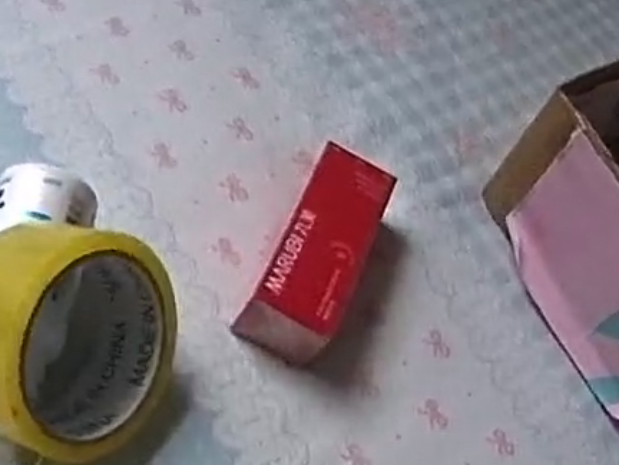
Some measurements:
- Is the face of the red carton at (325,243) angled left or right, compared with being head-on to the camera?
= Right
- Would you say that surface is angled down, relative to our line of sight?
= Nope
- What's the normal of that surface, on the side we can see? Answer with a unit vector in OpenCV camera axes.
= x=0.33, y=-0.49, z=-0.81
